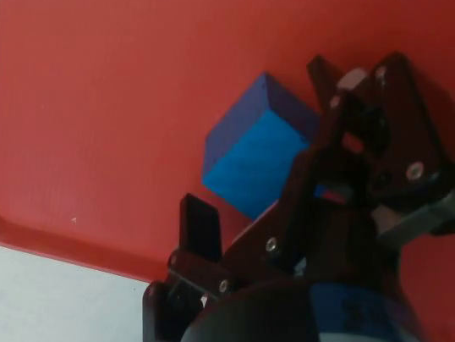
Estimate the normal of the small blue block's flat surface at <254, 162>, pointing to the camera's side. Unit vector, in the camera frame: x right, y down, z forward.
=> (-0.07, 0.51, -0.86)
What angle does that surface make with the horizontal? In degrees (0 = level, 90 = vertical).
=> 4°
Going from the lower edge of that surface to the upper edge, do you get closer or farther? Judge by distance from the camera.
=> Closer
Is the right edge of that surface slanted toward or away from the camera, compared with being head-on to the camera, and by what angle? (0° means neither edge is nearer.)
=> 2° toward
